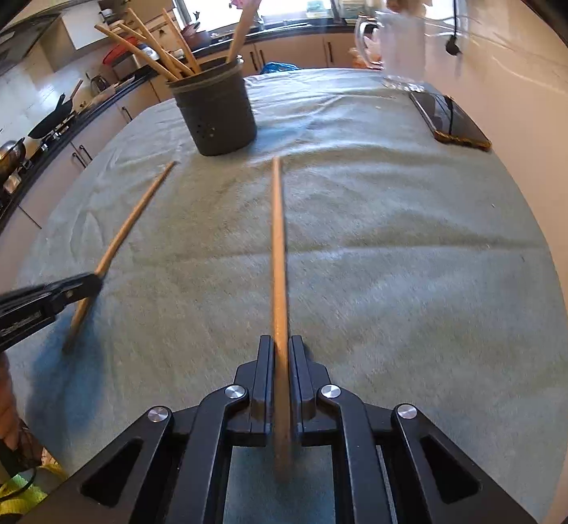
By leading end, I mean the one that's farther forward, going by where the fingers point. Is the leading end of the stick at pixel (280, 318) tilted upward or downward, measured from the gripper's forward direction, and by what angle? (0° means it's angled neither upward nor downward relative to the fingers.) upward by 44 degrees
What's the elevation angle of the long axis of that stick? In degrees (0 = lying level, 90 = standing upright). 1 degree
